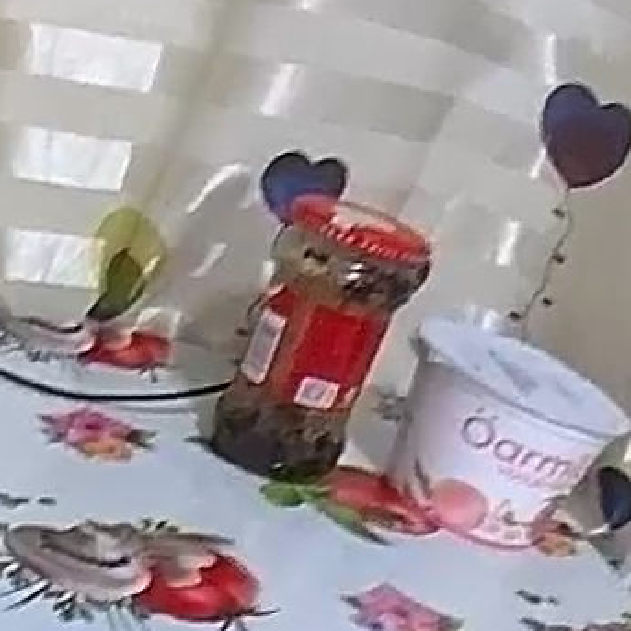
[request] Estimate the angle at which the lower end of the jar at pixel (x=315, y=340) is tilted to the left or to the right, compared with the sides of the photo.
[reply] 23 degrees left
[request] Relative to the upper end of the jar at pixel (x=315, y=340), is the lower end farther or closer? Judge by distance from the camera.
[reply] Farther
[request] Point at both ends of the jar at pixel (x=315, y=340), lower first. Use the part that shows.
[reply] (x=259, y=474) and (x=372, y=208)
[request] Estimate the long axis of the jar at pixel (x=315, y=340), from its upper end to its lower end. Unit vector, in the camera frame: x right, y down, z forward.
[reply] x=-0.36, y=0.90, z=0.26
